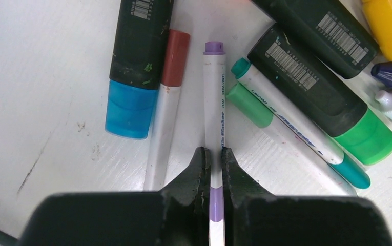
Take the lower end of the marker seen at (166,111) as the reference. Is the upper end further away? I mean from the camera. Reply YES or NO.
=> NO
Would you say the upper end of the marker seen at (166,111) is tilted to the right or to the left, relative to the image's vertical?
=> Right.
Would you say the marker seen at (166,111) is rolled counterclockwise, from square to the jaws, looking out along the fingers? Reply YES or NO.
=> NO
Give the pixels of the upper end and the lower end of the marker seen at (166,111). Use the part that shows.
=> (180,31) and (152,190)
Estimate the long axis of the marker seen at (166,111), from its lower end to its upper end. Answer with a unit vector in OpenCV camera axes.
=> [0.22, -0.85, -0.47]
